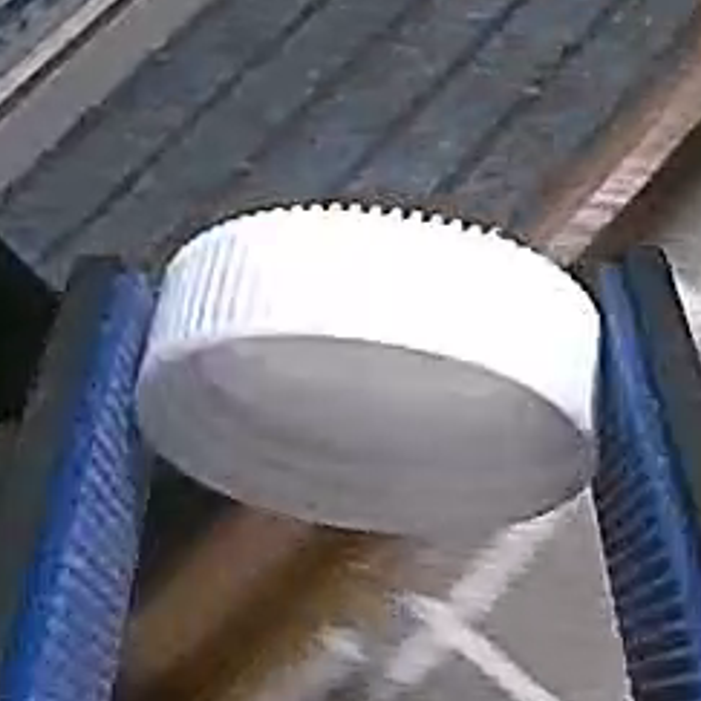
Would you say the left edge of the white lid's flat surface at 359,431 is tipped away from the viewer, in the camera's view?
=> Yes.
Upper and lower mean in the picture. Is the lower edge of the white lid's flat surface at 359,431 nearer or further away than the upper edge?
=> Further away.
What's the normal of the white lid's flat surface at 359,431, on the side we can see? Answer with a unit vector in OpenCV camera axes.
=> (-0.15, 0.79, -0.59)
